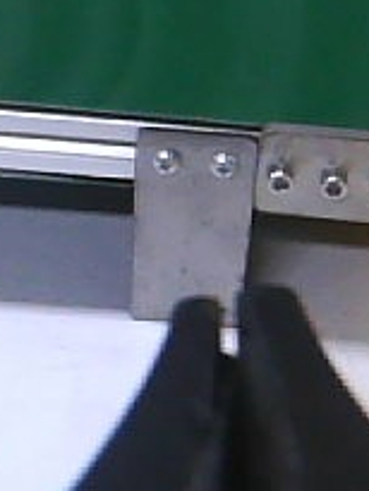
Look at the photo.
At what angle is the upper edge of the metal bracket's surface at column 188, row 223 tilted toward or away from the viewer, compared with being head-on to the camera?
toward the viewer by 38 deg
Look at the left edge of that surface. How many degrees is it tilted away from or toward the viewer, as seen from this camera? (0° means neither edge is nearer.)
away from the viewer by 6 deg
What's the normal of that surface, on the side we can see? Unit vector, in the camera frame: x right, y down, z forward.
(-0.08, 0.63, -0.77)
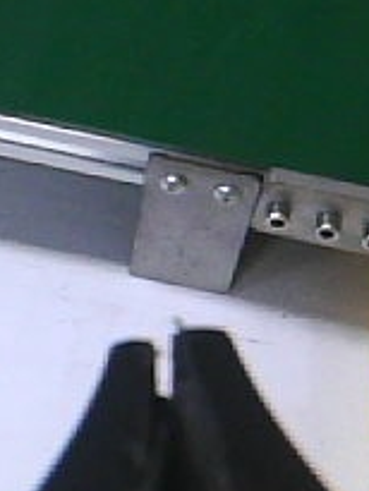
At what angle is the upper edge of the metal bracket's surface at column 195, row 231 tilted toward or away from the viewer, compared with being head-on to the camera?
toward the viewer by 59 deg
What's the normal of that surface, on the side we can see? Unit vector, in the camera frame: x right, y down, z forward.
(-0.17, 0.85, -0.50)
